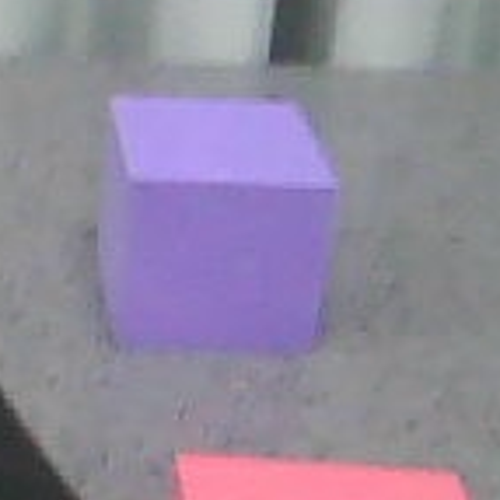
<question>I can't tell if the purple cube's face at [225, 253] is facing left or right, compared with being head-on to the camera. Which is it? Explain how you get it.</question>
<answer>Normal (right, down, forward): x=0.17, y=0.50, z=-0.85
Result: right</answer>
